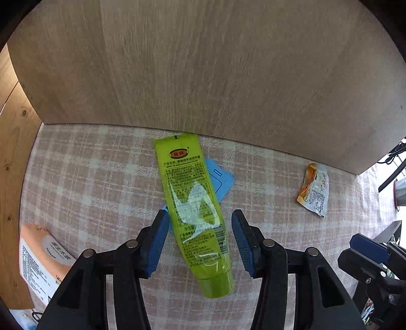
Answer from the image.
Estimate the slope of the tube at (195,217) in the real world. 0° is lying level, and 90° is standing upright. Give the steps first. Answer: Ends: lower (219,297); upper (174,134)
Axis, upper to lower (right, down, forward): [0.27, 0.89, -0.36]
Up: [0.12, -0.29, -0.95]
Result: 7 deg
